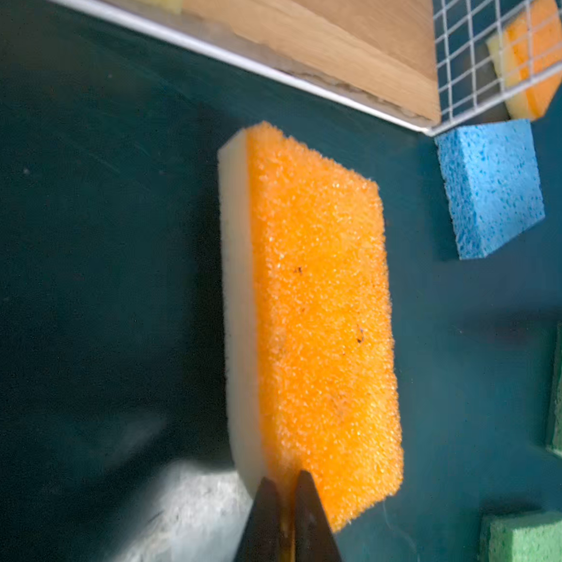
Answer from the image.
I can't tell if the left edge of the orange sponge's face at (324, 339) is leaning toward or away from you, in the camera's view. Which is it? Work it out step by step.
Normal (right, down, forward): x=0.62, y=-0.17, z=-0.77
Result: toward
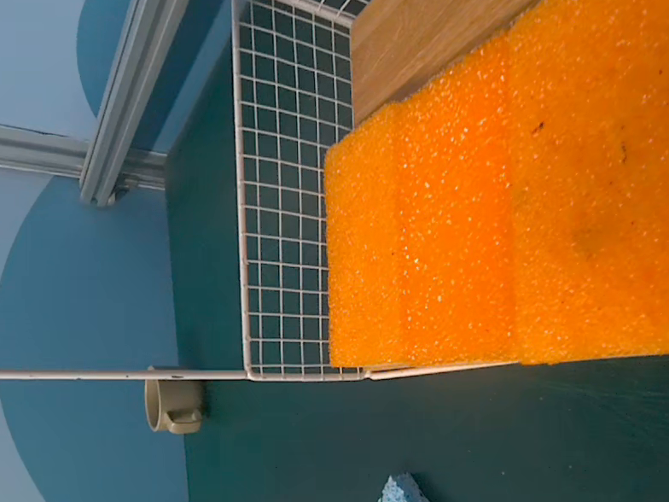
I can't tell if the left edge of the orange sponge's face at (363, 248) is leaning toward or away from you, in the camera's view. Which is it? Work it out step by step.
Normal (right, down, forward): x=-0.86, y=-0.07, z=-0.50
Result: away
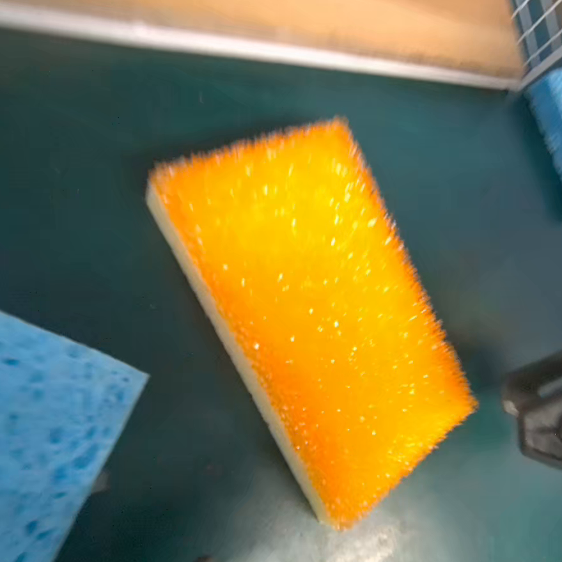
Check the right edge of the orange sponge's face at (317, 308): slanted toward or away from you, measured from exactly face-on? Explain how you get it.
Normal (right, down, forward): x=0.31, y=-0.24, z=-0.92
Result: away
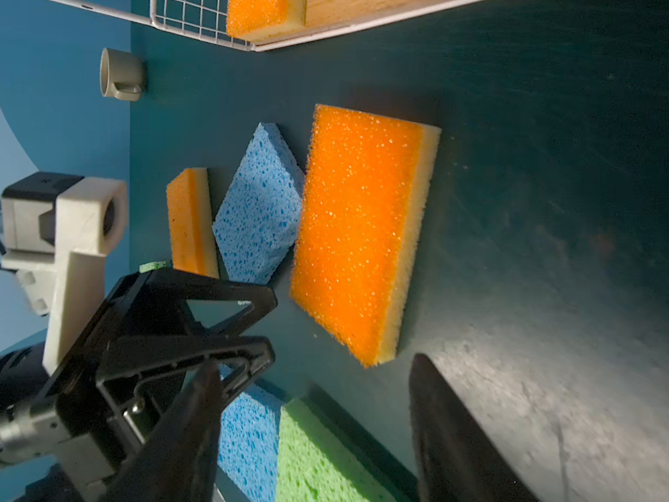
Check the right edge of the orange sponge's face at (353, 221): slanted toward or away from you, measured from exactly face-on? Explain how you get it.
Normal (right, down, forward): x=-0.73, y=0.15, z=-0.67
Result: toward
